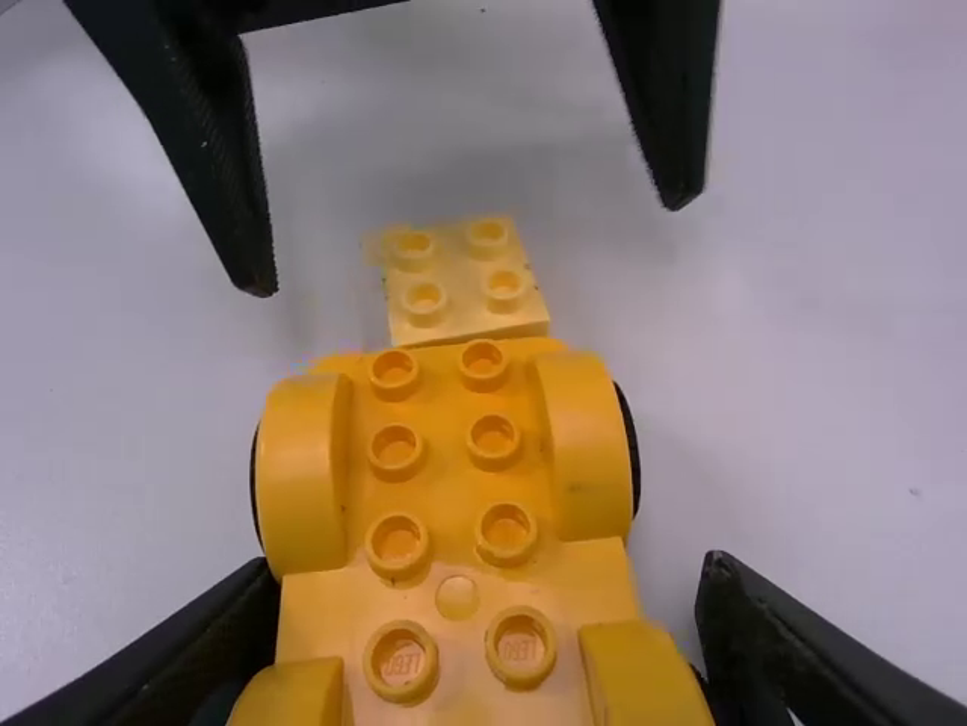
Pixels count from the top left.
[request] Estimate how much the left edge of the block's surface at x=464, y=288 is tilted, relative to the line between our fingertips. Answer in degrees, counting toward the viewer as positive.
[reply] 0
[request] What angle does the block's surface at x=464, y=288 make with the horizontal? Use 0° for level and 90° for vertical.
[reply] 1 degree
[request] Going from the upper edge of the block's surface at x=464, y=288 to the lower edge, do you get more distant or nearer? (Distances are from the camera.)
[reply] nearer
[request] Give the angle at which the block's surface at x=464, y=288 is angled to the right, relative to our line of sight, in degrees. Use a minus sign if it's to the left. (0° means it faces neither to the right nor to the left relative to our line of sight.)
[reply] -4
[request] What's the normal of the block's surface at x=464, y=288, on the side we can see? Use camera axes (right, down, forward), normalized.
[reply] [-0.02, -0.62, -0.79]
